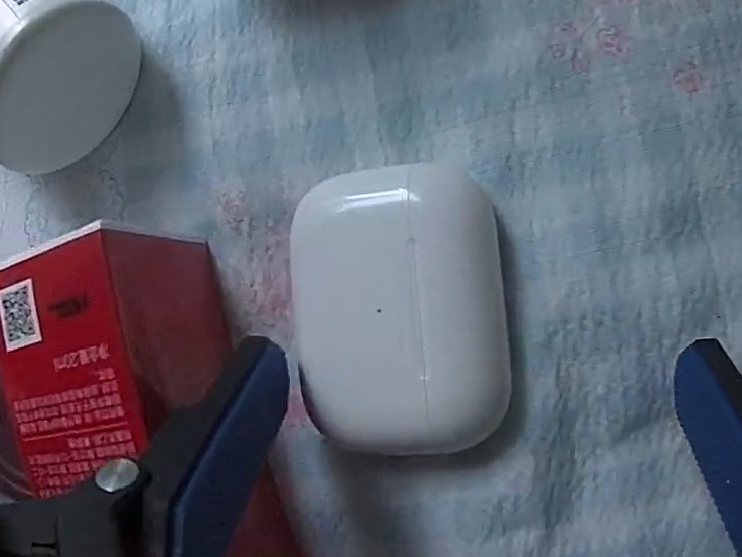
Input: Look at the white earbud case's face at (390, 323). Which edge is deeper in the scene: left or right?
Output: left
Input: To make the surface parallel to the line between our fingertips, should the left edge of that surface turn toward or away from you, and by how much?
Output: turn it toward me by 4 deg
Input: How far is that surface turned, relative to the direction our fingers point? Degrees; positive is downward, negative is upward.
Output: -22
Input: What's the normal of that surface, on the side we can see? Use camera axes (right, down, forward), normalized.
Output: (-0.23, 0.01, -0.97)
